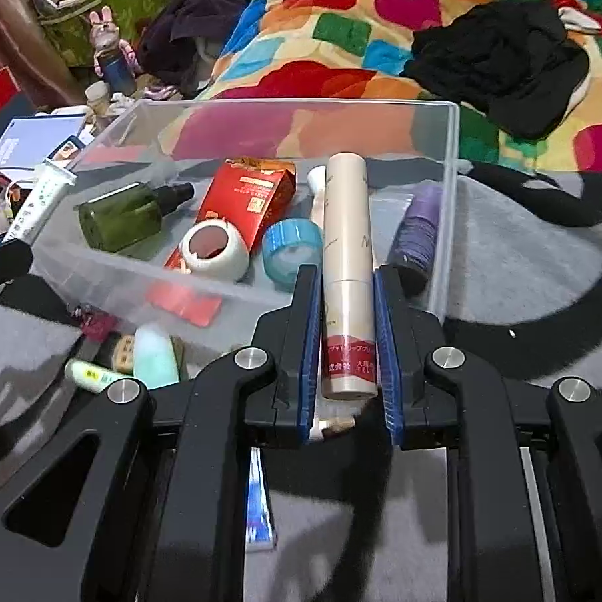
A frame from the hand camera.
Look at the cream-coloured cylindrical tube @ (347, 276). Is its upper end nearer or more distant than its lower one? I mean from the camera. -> more distant
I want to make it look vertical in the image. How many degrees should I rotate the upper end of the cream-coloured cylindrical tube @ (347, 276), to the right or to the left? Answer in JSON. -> {"turn": "none", "degrees": 0}
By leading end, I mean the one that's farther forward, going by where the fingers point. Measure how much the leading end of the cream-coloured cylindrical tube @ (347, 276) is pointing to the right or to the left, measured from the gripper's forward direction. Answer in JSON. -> {"direction": "right", "degrees": 1}
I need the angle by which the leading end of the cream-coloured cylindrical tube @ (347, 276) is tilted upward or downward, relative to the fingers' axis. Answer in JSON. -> {"direction": "up", "degrees": 32}
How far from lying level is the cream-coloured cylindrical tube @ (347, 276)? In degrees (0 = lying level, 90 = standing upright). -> 9°
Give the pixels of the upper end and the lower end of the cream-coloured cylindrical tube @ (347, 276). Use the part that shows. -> (347, 153) and (347, 399)
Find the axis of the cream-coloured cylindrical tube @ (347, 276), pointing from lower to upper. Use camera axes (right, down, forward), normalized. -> (0.07, -0.90, 0.44)
